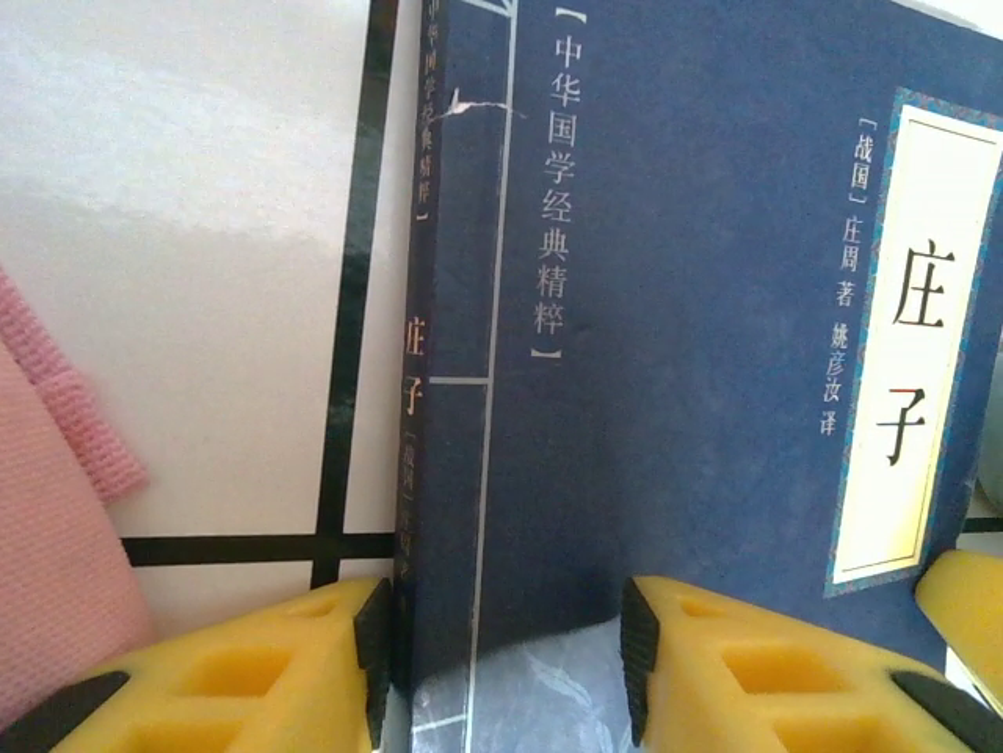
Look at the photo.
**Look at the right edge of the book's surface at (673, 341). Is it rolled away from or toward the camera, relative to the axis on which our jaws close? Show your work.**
Normal (right, down, forward): [0.43, 0.13, -0.89]
Line between the fingertips: [1.00, 0.00, 0.00]
Result: Away from the camera.

